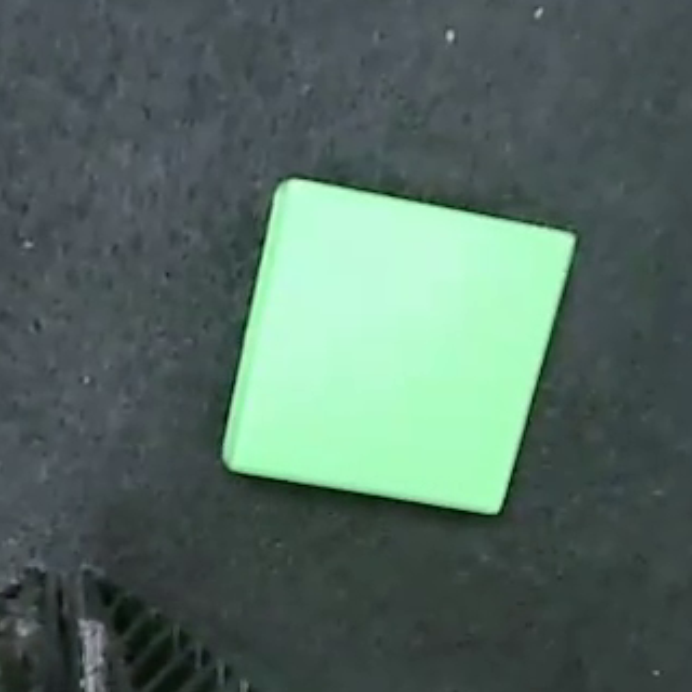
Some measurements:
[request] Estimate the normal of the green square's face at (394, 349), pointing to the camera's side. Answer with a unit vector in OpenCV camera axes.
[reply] (0.25, 0.09, -0.96)
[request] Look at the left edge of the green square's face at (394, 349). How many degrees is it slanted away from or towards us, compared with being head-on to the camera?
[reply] Towards us by 17°
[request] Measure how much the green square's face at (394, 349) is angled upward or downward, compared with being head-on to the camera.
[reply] Downward by 6°
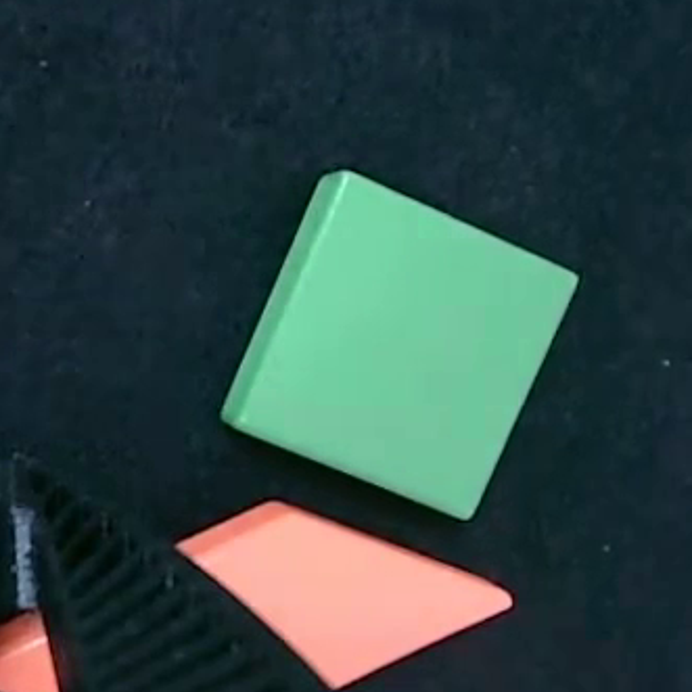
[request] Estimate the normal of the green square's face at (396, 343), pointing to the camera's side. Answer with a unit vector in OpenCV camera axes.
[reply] (0.38, 0.10, -0.92)
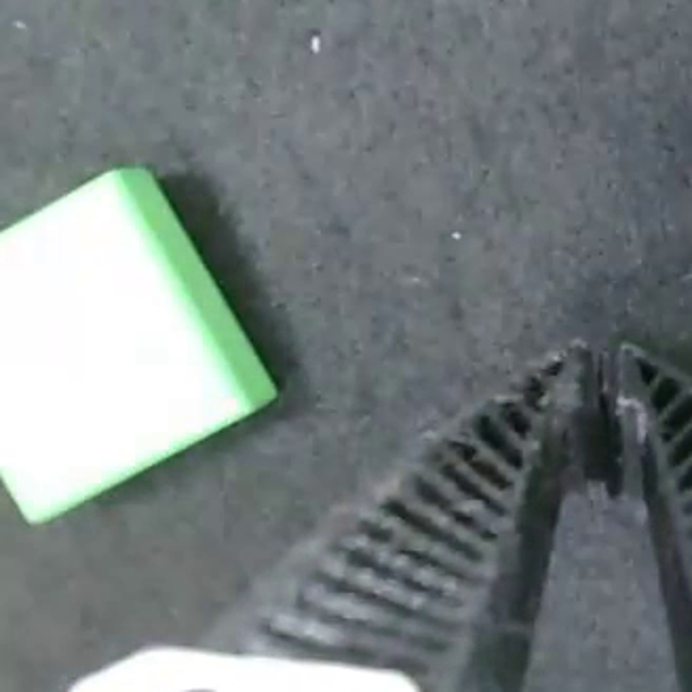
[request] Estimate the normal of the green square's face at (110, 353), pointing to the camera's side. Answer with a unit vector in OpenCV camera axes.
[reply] (-0.35, 0.19, -0.91)
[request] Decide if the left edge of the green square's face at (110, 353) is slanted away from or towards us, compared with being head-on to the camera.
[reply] Away from us
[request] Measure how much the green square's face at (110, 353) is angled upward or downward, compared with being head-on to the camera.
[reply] Downward by 13°
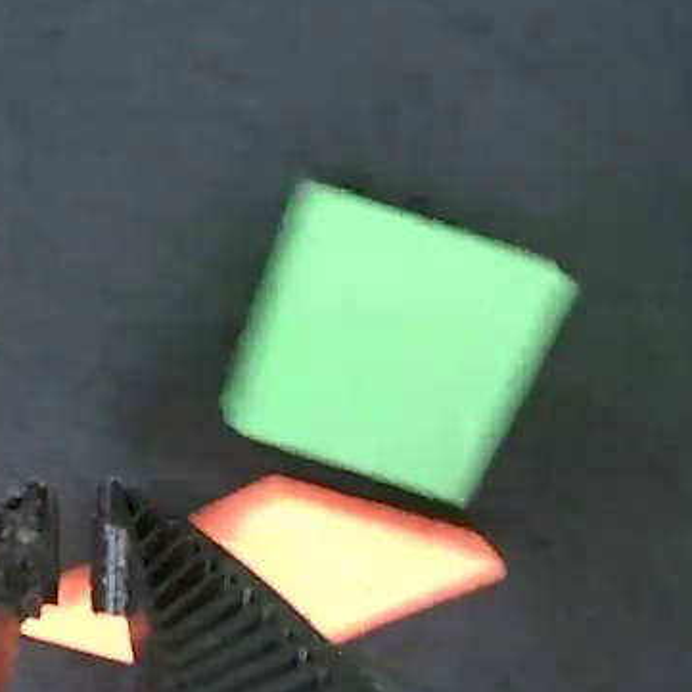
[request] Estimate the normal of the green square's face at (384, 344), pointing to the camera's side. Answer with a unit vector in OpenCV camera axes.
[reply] (0.24, 0.31, -0.92)
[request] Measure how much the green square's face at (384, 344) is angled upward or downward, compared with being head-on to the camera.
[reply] Downward by 19°
